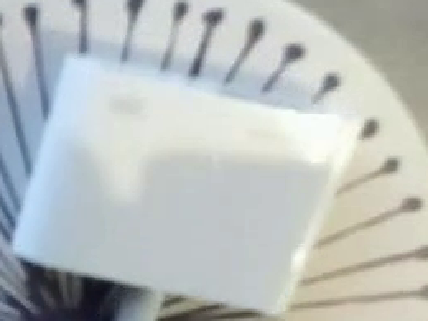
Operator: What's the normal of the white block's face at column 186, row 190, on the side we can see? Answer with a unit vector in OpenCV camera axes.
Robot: x=0.27, y=0.14, z=-0.95
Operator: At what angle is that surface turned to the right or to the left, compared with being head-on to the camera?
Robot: 14 degrees right
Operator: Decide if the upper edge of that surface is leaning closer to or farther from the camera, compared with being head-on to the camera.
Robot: Closer
